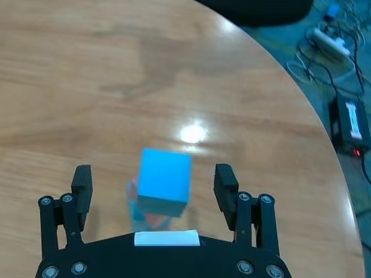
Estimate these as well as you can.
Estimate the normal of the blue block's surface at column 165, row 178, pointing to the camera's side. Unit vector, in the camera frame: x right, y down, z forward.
x=0.22, y=-0.46, z=-0.86

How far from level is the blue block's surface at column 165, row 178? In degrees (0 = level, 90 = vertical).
3°

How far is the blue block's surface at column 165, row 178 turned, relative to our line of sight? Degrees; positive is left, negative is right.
-11

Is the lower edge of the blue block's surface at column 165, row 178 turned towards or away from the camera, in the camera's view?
Towards

